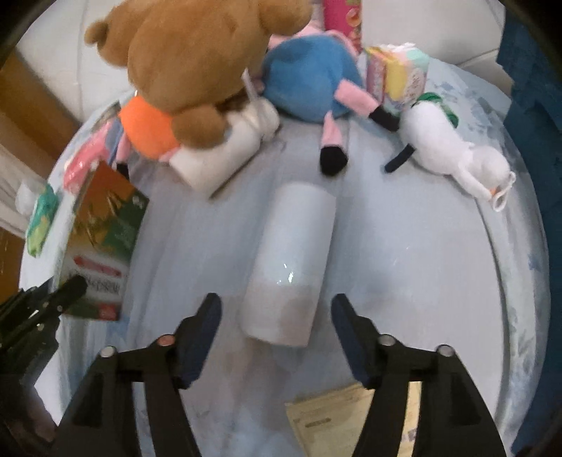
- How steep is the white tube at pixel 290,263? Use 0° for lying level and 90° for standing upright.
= 1 degree
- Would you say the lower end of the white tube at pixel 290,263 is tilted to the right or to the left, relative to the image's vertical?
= To the left
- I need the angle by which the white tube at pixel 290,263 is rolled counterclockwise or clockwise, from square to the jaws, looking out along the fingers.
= 17 degrees clockwise
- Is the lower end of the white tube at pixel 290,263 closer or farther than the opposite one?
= Closer
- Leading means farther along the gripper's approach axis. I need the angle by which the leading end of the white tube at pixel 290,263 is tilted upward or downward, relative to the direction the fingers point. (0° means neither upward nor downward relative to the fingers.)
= 60 degrees upward
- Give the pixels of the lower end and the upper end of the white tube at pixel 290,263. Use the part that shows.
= 269,342 and 310,184
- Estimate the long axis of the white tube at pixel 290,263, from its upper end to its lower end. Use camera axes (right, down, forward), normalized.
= x=-0.25, y=0.92, z=-0.30
